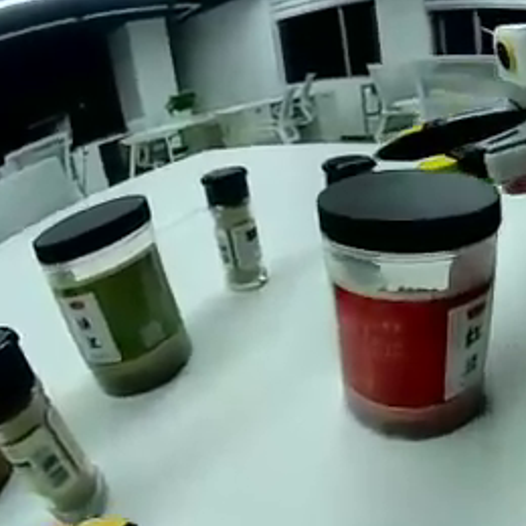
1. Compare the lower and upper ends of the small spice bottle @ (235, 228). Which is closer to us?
The upper end
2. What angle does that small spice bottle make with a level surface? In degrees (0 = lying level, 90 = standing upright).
88°
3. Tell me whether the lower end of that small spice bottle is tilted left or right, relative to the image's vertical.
Right
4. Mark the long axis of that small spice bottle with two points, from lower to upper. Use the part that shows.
(249, 289) and (223, 168)
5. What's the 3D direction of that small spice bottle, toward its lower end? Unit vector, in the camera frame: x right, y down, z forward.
(0.18, 0.89, 0.42)
